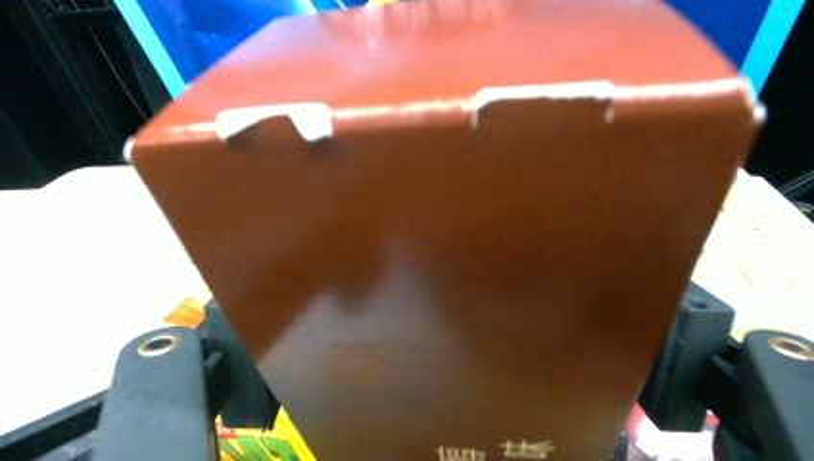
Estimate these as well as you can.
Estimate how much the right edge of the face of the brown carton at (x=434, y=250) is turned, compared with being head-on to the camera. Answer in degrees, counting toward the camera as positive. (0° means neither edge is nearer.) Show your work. Normal (right, down, forward): (-0.10, 0.61, -0.79)
Result: 4
